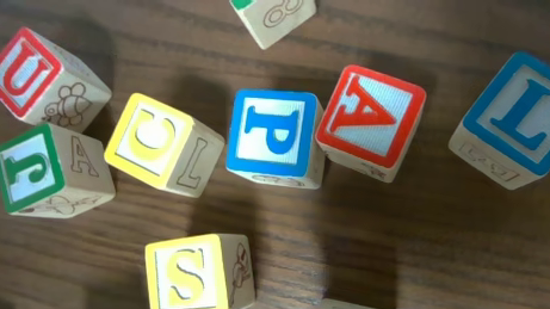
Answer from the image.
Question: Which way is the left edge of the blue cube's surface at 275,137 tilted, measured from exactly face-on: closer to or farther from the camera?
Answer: Farther.

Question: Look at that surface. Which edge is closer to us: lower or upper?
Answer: Lower.

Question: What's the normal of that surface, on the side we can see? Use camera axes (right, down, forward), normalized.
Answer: x=-0.27, y=-0.22, z=-0.94

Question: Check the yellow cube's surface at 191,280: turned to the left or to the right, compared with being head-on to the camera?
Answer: Left.

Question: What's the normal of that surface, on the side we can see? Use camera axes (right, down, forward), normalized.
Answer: x=-0.27, y=-0.19, z=-0.94

